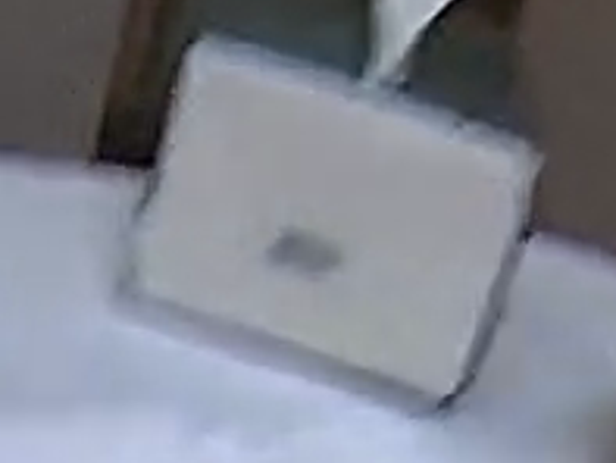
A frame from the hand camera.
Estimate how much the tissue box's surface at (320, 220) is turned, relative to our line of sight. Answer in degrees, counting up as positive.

-16

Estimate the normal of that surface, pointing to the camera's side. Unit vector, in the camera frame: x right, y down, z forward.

x=-0.03, y=0.29, z=-0.96

